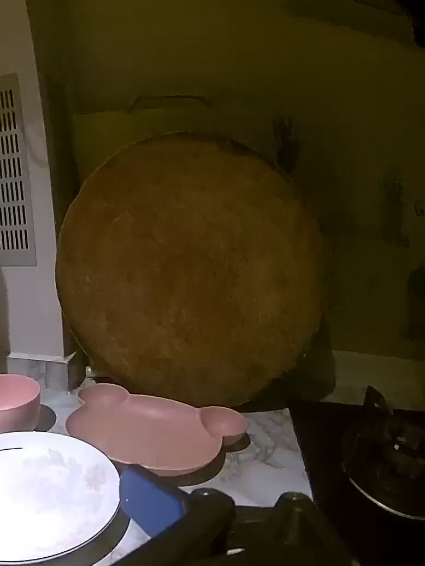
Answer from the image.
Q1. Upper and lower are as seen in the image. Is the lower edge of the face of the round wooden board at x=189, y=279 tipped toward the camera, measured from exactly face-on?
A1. no

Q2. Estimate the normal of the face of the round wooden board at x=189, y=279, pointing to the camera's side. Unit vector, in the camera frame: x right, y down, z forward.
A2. x=0.02, y=0.22, z=-0.97

